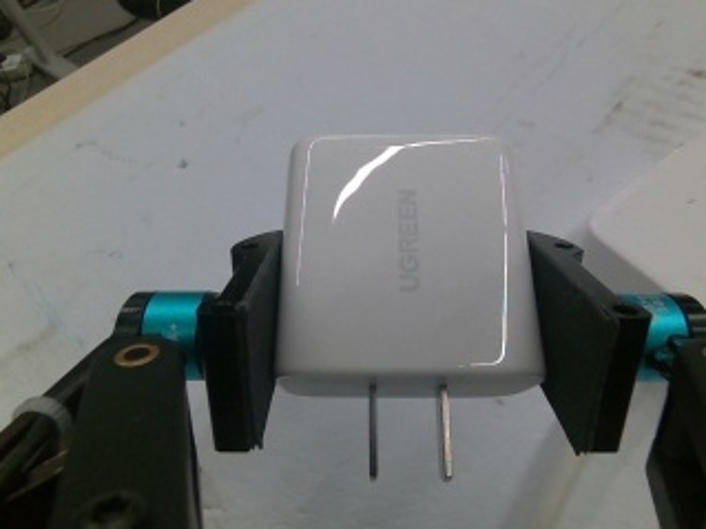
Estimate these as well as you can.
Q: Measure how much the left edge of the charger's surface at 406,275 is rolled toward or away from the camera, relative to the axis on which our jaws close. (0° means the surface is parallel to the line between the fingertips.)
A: 2 deg away from the camera
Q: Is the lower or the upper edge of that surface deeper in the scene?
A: The upper edge
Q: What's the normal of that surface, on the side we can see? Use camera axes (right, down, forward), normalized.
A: x=-0.04, y=-0.40, z=-0.92
